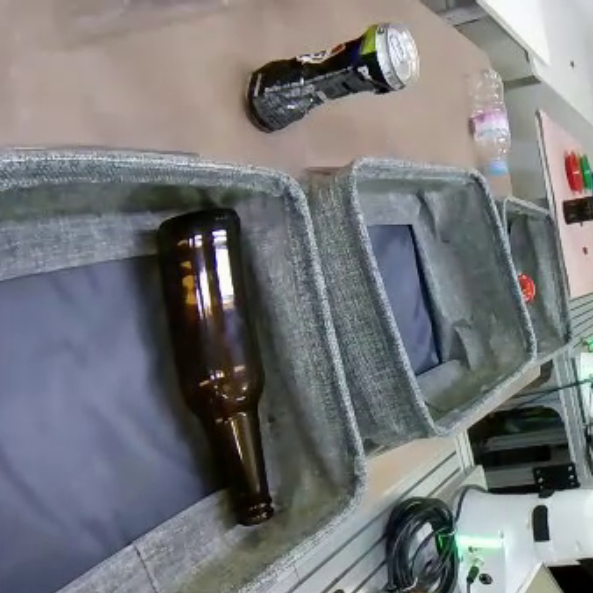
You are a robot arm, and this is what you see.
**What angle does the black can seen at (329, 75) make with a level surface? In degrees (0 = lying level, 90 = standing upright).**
87 degrees

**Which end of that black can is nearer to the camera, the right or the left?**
right

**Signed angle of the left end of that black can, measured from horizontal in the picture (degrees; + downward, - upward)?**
19

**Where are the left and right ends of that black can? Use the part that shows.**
(245, 107) and (415, 48)

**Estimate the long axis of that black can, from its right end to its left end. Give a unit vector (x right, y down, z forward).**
(-0.82, 0.17, 0.55)

